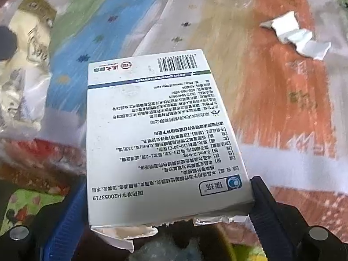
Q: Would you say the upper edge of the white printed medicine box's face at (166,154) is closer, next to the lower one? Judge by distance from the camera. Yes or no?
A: no
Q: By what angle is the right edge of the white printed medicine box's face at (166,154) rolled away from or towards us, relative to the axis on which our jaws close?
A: 0°
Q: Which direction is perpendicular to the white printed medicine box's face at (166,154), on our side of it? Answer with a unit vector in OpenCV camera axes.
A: [0.02, -0.56, -0.83]
